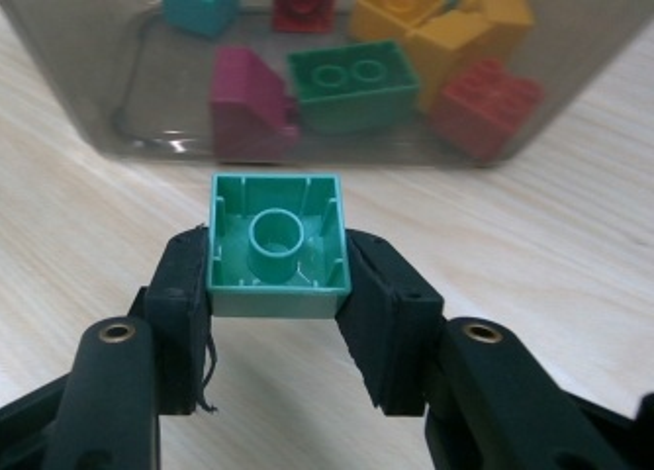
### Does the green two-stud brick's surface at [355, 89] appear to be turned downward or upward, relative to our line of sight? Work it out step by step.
Normal (right, down, forward): (0.06, 0.89, -0.46)
Result: Downward.

